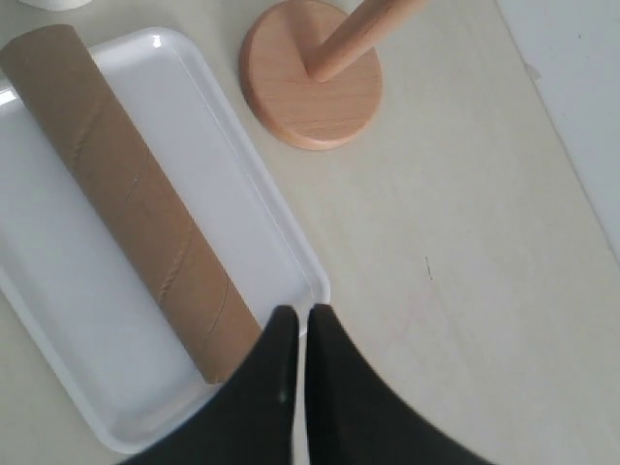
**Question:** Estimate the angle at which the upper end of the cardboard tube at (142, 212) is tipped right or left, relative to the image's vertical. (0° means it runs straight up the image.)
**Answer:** left by 33 degrees

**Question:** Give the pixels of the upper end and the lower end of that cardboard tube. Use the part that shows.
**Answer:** (27, 33) and (241, 367)

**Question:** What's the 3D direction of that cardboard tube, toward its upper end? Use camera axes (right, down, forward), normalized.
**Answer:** (-0.50, -0.85, -0.18)

